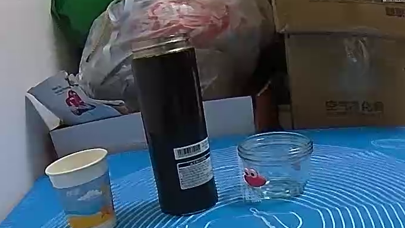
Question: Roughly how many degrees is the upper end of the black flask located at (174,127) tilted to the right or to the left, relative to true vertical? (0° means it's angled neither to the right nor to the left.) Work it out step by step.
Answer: Ends: upper (159,40); lower (189,214)
Axis, lower to upper (right, down, forward): [-0.15, -0.98, -0.16]
Up: [-0.15, -0.97, -0.21]
Result: 0 degrees

